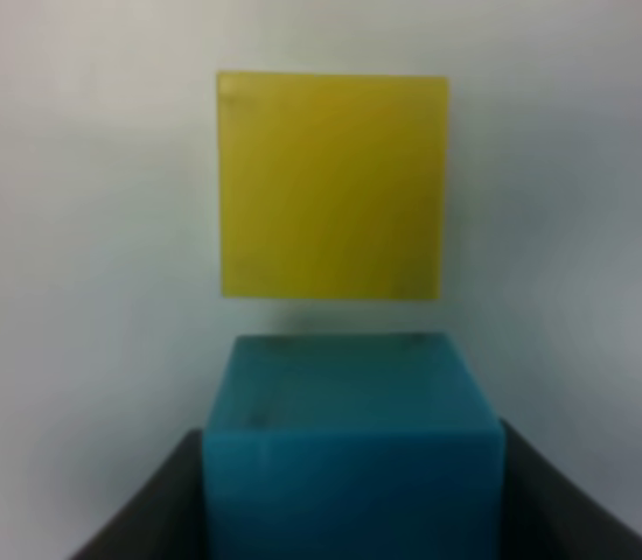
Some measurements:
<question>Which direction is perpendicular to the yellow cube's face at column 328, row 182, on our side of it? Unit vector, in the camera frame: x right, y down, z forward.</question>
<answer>x=0.10, y=0.22, z=-0.97</answer>
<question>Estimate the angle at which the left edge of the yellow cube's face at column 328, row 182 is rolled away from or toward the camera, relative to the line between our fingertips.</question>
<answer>Toward the camera by 4°.</answer>
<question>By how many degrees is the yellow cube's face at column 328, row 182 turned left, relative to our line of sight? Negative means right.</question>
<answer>-6</answer>
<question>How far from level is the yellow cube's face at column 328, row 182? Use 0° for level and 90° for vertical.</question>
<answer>1°.</answer>
